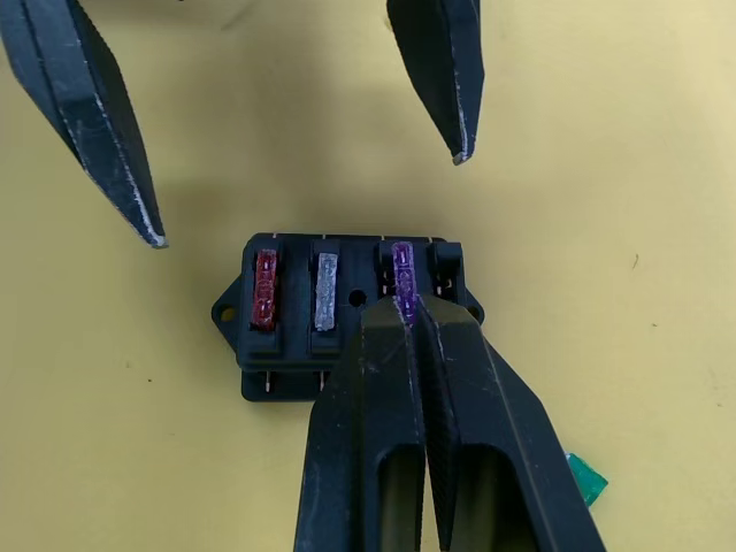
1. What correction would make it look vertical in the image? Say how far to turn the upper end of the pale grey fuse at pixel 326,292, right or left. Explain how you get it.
Ends: upper 328,253; lower 323,330
Result: turn it left by 3°
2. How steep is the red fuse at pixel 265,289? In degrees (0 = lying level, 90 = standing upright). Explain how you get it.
Ends: upper 268,249; lower 262,330
Axis, lower to upper (right, down, forward): [-0.02, -0.93, 0.36]
Up: [0.10, -0.28, -0.96]
Result: 5°
